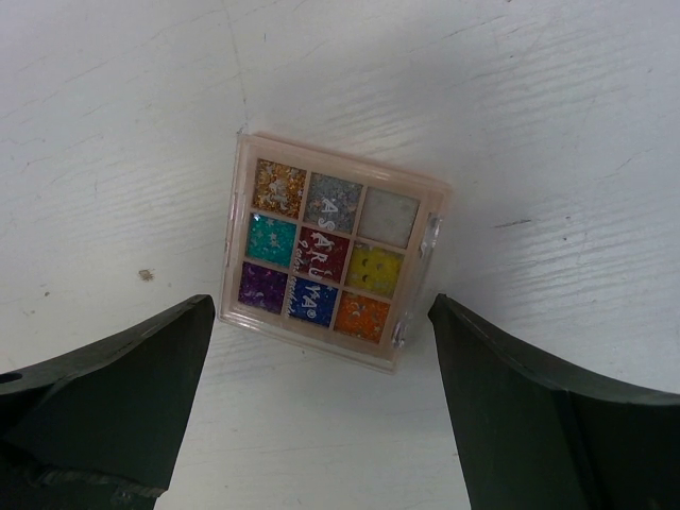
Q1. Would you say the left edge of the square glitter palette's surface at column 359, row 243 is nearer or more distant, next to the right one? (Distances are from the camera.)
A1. More distant.

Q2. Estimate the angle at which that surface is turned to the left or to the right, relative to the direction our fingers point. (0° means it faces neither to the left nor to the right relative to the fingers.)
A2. Left by 12 degrees.

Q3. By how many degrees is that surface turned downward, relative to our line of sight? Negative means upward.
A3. 17

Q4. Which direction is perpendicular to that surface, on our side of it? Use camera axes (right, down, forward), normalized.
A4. x=-0.19, y=0.32, z=-0.93

